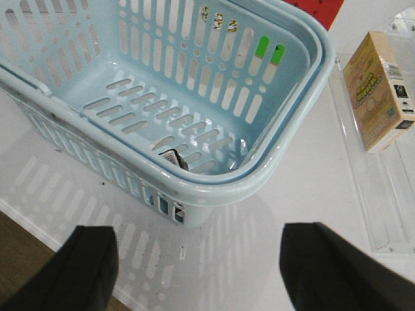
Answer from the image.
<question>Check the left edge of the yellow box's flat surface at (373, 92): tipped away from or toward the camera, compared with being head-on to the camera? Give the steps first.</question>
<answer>Normal (right, down, forward): x=-0.99, y=-0.05, z=-0.14
Result: away</answer>
